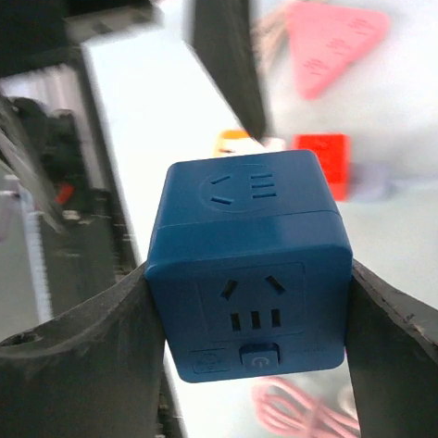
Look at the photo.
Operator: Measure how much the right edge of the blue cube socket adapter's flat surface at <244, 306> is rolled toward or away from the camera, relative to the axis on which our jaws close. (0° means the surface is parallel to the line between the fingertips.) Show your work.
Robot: Normal (right, down, forward): (-0.02, 0.55, -0.83)
Line between the fingertips: (1.00, 0.00, -0.10)
Result: 3 deg away
